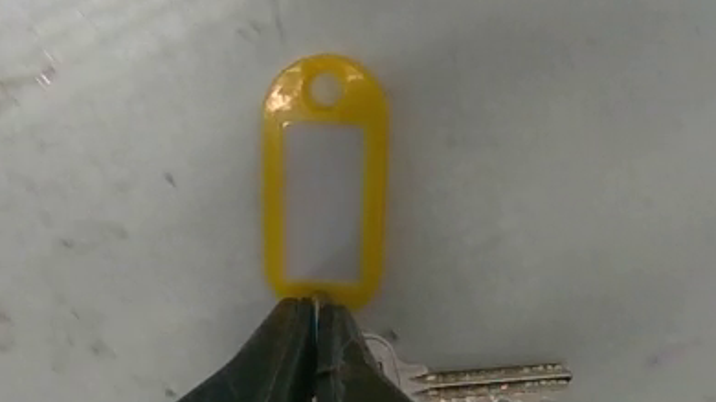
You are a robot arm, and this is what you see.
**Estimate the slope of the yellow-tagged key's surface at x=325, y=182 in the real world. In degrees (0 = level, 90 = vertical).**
0 deg

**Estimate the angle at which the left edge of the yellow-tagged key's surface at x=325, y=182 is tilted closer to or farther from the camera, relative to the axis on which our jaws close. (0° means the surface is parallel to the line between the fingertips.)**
1 deg closer

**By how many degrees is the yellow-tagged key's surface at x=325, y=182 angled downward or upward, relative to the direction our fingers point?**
33 deg up

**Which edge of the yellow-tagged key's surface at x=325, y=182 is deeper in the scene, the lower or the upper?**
lower

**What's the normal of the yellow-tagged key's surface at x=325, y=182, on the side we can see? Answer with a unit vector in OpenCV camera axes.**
[0.02, 0.28, -0.96]

